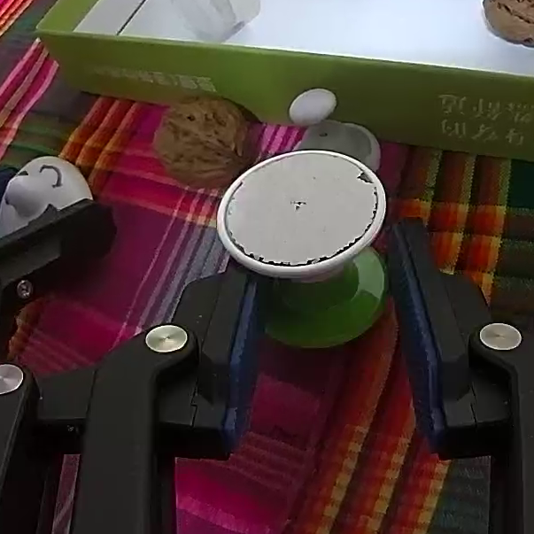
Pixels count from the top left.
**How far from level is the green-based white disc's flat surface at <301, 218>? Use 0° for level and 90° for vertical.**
10°

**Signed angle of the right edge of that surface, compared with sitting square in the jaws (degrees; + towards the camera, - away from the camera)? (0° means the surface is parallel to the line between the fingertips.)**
9

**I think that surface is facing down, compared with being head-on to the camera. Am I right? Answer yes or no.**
no

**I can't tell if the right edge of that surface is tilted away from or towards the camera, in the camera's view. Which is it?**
towards the camera

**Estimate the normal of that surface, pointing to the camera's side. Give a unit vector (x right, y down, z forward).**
(-0.22, -0.53, -0.82)

